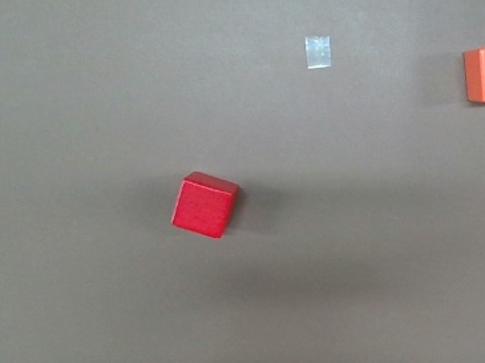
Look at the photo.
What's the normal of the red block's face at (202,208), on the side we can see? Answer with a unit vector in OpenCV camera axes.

x=-0.15, y=0.17, z=-0.97

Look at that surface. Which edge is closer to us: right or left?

right

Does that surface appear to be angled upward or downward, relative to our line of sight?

down

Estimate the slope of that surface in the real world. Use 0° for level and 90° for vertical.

2 degrees

